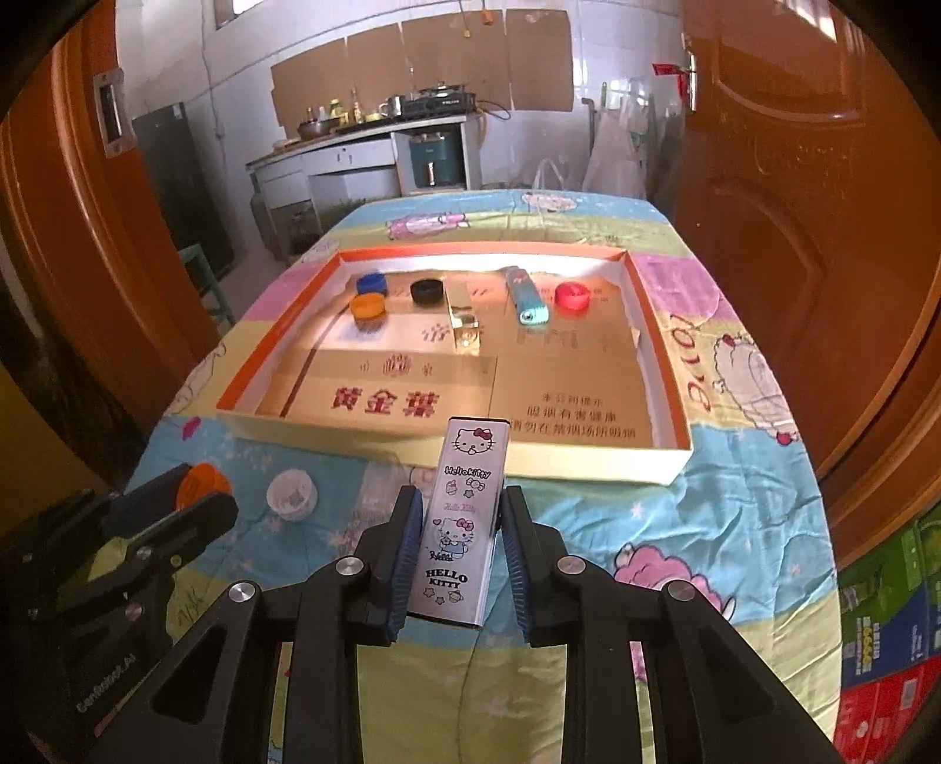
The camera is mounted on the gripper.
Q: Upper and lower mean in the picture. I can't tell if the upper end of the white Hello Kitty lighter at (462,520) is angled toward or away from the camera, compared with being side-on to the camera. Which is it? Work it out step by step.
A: Ends: upper (478,416); lower (445,622)
Axis, lower to upper (right, down, forward): x=0.14, y=-0.77, z=0.62
Result: away
